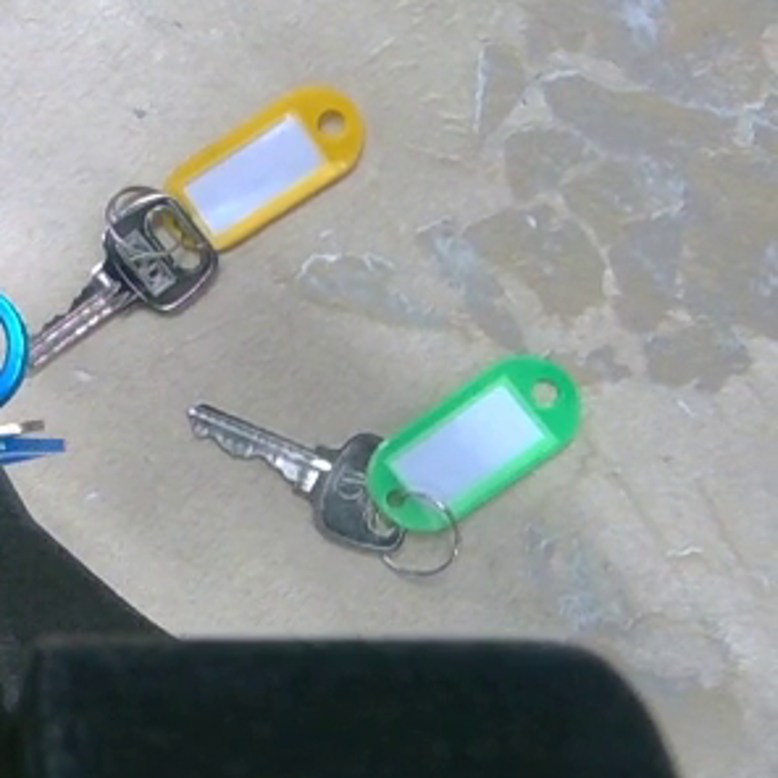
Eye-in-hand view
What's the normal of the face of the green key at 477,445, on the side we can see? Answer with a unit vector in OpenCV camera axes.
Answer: (0.24, -0.07, -0.97)
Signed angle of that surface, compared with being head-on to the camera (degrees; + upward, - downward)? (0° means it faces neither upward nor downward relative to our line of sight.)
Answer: 1
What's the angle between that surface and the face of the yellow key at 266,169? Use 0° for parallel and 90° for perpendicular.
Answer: 6 deg.
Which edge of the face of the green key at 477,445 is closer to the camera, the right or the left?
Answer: The left edge.
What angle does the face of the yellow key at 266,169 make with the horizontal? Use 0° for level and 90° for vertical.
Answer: 5 deg.
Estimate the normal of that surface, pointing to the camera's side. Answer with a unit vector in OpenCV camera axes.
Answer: (0.24, 0.03, -0.97)
